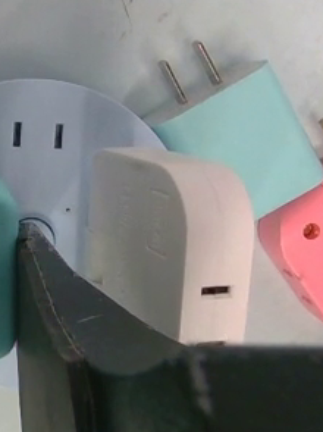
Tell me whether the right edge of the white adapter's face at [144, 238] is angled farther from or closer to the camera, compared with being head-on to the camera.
closer
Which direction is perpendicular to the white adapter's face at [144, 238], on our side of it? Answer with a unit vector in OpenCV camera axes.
(-0.87, 0.02, -0.49)
